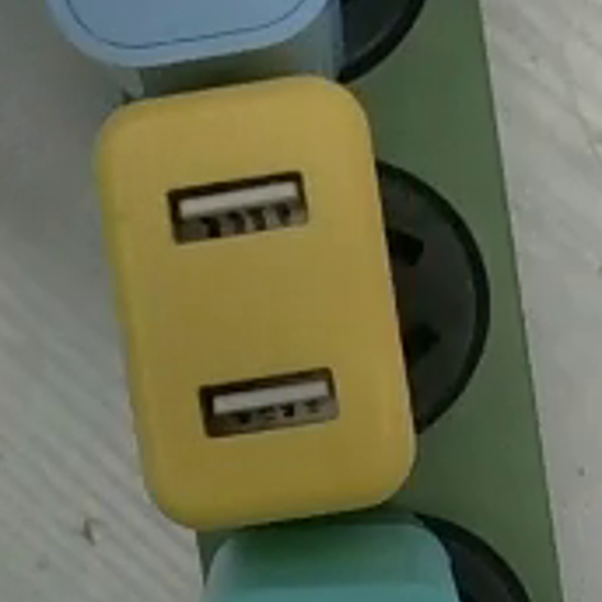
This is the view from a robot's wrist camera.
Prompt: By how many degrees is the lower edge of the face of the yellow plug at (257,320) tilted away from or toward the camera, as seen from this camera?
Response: 0 deg

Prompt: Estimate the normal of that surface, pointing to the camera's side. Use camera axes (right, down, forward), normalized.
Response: (0.01, -0.01, -1.00)

